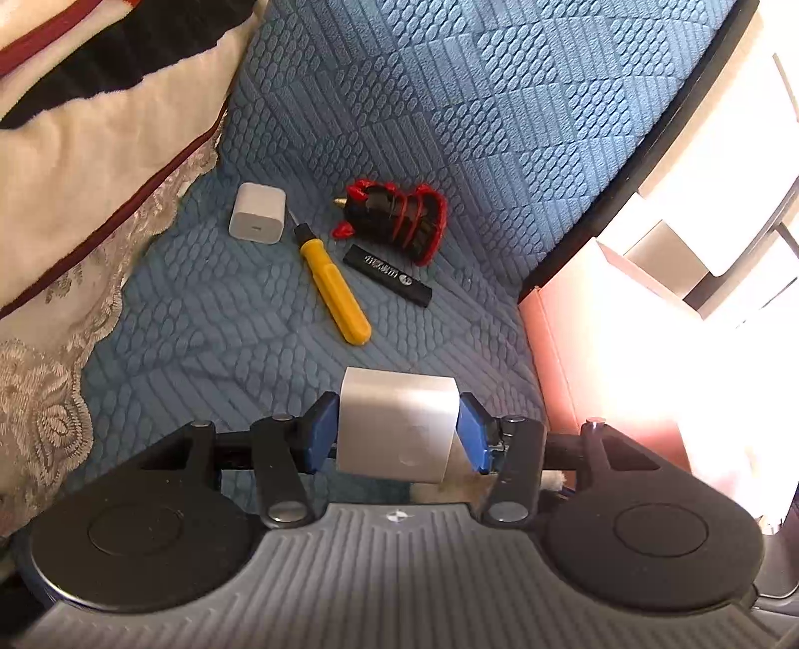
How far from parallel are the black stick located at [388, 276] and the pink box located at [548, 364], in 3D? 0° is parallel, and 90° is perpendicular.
70°
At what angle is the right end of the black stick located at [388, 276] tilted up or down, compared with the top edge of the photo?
31° down
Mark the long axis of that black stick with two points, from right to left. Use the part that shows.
[430, 301] and [346, 251]
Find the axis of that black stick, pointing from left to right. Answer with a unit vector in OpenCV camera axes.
(0.85, 0.50, 0.14)
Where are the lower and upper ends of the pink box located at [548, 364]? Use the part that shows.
[566, 436] and [526, 293]
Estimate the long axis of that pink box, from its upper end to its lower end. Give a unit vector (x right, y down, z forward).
(0.04, 0.79, -0.61)
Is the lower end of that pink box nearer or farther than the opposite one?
nearer
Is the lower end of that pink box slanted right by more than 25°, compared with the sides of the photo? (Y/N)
N
